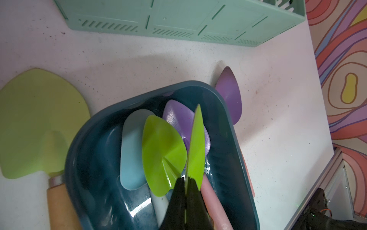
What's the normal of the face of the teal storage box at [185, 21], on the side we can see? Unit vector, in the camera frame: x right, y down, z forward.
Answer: (0.15, 0.99, 0.03)
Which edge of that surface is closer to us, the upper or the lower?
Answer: Upper
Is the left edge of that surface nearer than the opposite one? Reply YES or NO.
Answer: YES
